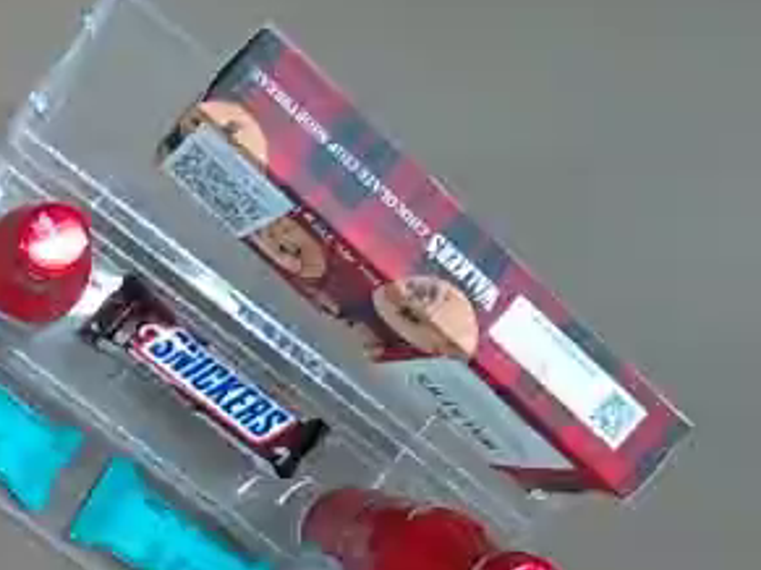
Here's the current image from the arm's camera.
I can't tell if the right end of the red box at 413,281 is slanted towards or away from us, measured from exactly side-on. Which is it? Away.
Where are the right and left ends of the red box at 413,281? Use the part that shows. 646,483 and 197,96
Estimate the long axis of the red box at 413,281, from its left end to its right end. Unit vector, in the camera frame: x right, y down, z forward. x=0.71, y=0.65, z=0.25
